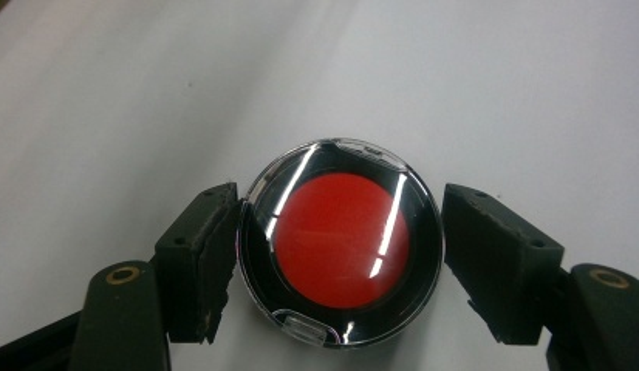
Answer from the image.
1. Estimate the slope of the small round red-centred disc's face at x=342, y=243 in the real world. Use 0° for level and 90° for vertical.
2 deg
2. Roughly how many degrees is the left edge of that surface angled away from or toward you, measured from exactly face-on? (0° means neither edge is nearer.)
6 deg toward
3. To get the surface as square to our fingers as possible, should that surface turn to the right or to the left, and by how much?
turn it 1 deg left
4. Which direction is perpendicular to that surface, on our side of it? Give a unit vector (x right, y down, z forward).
(0.03, -0.26, -0.97)
